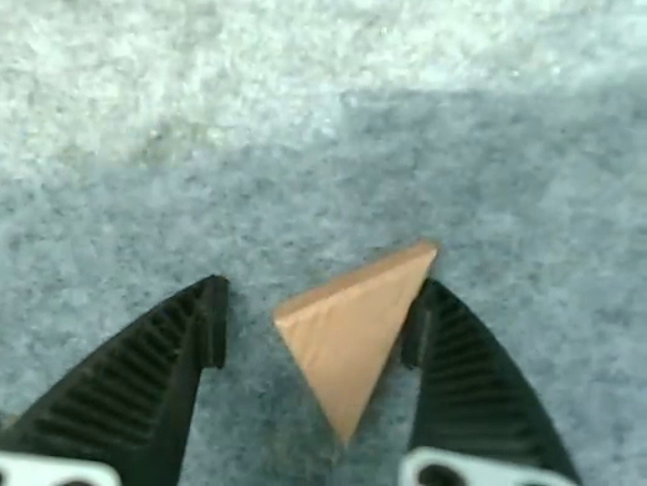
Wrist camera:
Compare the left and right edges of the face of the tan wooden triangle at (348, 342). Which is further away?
Right.
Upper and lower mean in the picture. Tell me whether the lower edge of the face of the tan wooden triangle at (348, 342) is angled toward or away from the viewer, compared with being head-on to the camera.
Away.
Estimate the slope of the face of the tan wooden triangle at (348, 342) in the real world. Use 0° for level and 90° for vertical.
8°.
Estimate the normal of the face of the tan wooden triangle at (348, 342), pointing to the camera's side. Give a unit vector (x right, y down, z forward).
x=0.16, y=0.40, z=-0.90
